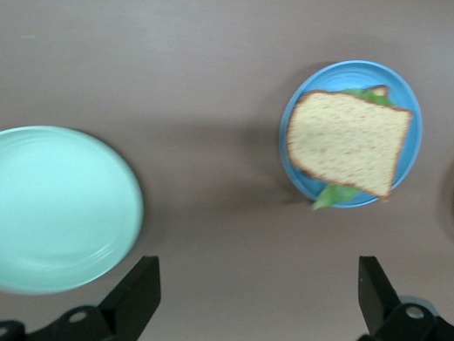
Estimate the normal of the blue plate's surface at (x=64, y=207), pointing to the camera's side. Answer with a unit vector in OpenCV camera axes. [0.05, 0.30, -0.95]
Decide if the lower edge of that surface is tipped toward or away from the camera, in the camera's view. away
